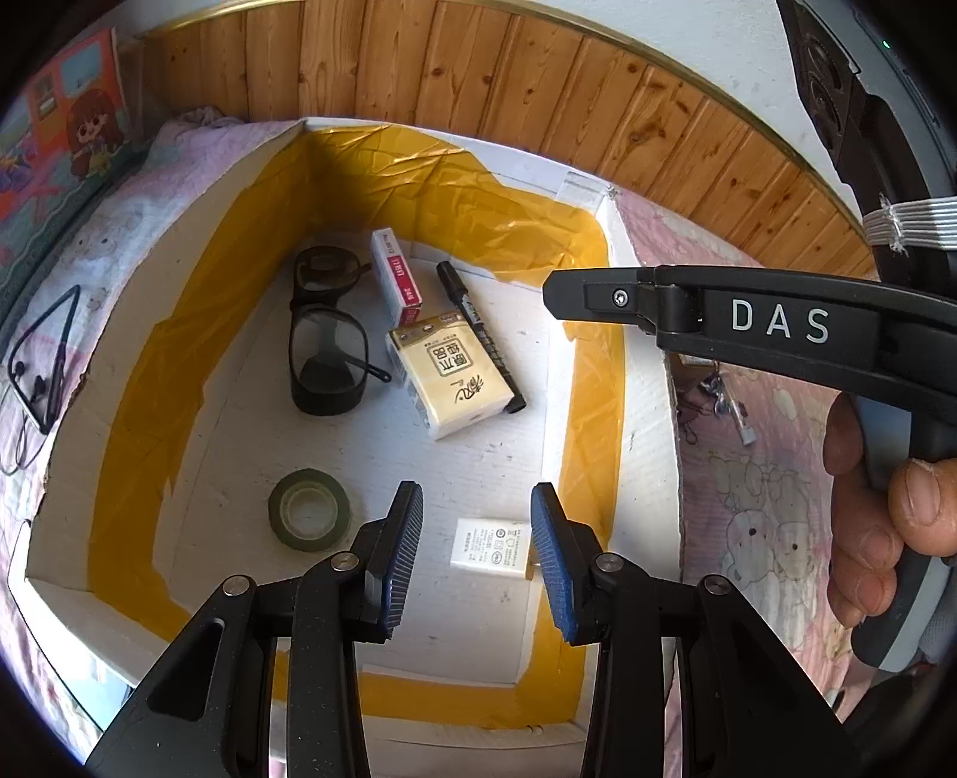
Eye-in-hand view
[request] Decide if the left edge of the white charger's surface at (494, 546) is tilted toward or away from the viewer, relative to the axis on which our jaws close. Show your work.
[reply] Normal (right, down, forward): (-0.33, -0.53, -0.78)
Line between the fingertips: (1.00, 0.01, 0.03)
Result: Away.
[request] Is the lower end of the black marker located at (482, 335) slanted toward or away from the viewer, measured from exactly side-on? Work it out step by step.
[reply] Ends: lower (525, 408); upper (438, 263)
Axis, upper to lower (right, down, forward): (0.45, 0.83, -0.32)
Result: Toward.
